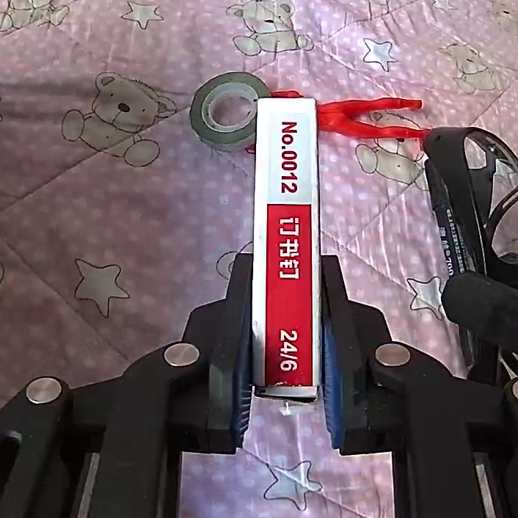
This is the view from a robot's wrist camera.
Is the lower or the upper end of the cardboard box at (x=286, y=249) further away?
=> the upper end
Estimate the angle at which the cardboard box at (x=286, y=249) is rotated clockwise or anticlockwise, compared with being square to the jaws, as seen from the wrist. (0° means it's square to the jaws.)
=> 0 degrees
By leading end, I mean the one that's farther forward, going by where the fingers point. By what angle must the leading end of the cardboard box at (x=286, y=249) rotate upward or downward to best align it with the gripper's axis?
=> turn it 53 degrees downward
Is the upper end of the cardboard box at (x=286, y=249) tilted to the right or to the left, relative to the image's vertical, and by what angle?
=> 0 degrees
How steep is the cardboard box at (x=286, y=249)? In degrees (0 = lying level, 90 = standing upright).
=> 10 degrees
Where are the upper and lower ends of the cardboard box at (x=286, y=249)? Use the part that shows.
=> (x=287, y=98) and (x=285, y=399)
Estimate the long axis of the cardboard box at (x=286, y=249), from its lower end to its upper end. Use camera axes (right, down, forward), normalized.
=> [0.02, -0.99, 0.13]
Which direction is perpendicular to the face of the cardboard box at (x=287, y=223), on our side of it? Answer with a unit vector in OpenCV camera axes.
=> [-0.04, -0.15, -0.99]
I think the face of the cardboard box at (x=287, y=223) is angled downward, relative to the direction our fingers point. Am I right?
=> no
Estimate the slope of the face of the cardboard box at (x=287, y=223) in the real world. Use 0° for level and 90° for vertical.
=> 16 degrees
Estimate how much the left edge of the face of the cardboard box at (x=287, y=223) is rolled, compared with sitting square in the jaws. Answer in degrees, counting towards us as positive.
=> 0
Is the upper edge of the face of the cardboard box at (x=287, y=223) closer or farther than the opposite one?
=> farther
